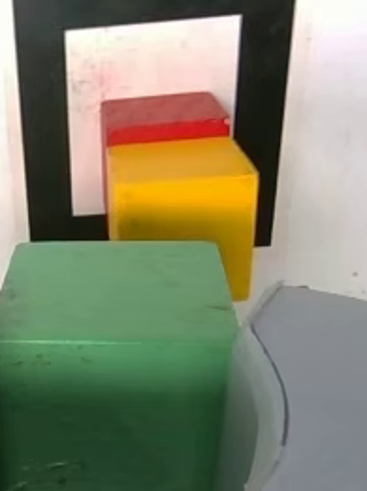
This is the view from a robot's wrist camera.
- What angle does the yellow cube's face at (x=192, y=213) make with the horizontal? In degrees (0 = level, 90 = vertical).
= 6 degrees
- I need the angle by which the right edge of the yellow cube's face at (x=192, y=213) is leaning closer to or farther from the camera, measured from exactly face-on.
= farther from the camera by 6 degrees
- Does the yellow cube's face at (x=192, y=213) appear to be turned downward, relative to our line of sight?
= yes
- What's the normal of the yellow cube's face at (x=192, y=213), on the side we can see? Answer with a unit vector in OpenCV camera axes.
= (0.10, 0.31, -0.95)
